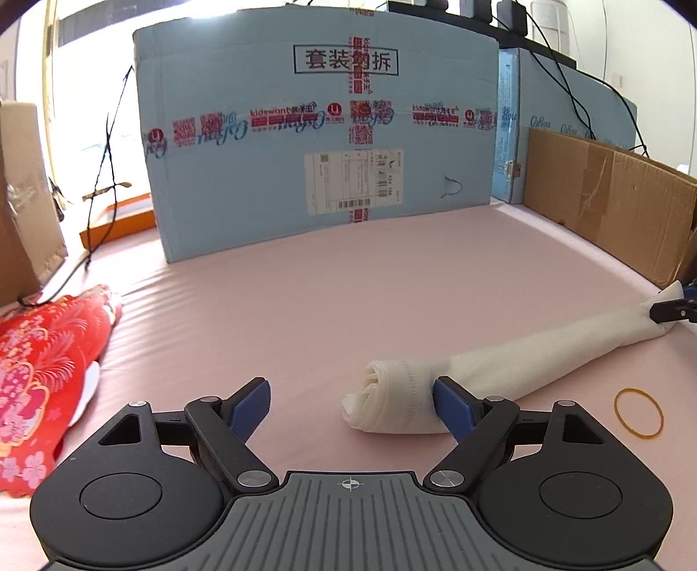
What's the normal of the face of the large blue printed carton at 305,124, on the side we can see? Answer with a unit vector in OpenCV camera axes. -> (0.37, 0.44, -0.82)
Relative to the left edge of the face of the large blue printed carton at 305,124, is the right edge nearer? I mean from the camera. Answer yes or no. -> No.
